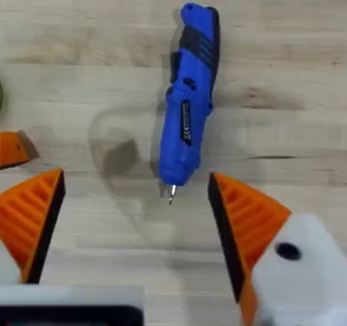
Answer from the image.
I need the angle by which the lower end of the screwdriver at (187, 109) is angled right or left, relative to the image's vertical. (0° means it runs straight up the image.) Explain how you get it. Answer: Ends: lower (170, 204); upper (205, 4)
Result: 10 degrees left
